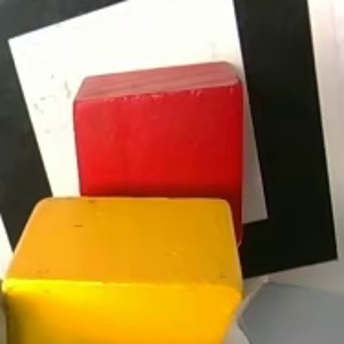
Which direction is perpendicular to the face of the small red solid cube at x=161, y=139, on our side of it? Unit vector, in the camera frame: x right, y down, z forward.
[0.01, 0.22, -0.98]
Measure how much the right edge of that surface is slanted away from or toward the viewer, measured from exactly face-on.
0 degrees.
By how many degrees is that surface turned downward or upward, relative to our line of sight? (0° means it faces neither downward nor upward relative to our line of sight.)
Downward by 10 degrees.
